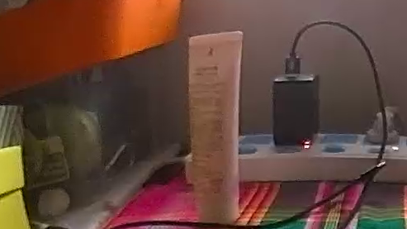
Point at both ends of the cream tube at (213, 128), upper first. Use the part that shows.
(213, 33) and (219, 224)
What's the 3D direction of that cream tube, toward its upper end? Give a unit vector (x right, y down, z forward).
(-0.09, -0.99, -0.10)
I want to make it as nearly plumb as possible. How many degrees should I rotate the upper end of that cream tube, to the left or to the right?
turn it 1° left
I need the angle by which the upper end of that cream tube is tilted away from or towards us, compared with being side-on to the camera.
8° towards
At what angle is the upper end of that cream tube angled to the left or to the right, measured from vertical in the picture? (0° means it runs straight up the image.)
2° left
